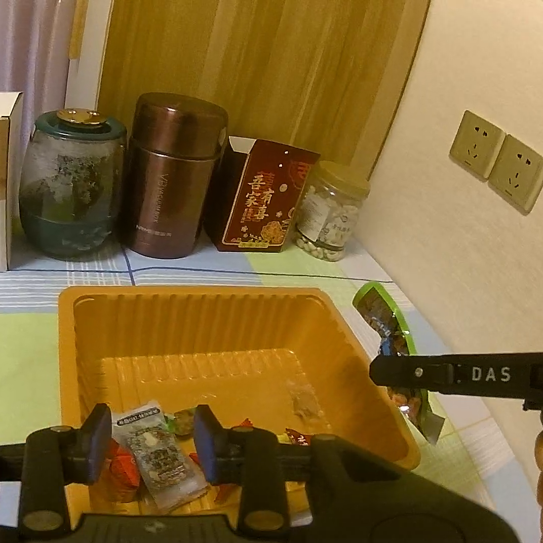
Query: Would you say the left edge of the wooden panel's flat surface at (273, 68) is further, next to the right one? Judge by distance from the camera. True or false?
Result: false
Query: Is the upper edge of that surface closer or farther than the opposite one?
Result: closer
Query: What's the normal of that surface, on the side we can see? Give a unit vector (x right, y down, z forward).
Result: x=0.45, y=0.61, z=-0.65
